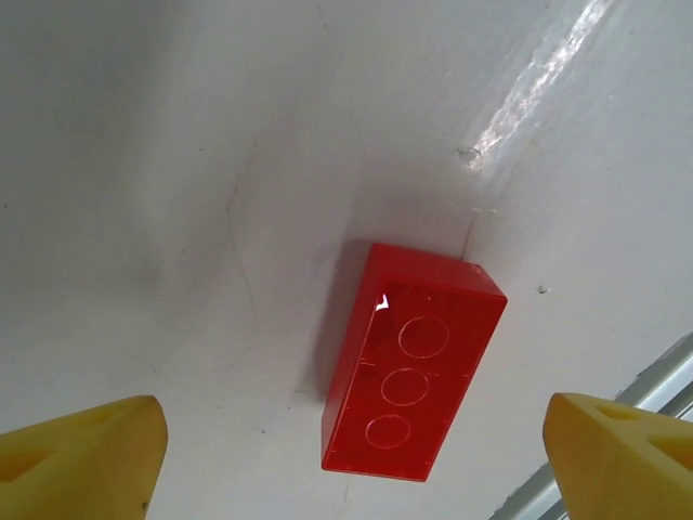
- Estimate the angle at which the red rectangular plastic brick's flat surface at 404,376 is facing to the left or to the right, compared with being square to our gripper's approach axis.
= right by 4 deg
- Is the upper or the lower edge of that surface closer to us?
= upper
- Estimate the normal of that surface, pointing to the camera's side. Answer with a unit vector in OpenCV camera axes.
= x=0.06, y=0.40, z=-0.91
